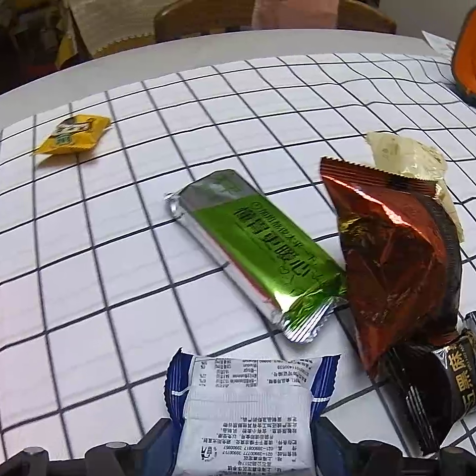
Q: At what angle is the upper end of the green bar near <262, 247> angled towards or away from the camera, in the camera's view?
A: Away by 28°
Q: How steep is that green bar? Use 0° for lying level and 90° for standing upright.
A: 2°
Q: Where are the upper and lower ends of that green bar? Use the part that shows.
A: <191, 173> and <331, 323>
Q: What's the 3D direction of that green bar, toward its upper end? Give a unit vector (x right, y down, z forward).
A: x=-0.59, y=-0.64, z=0.49
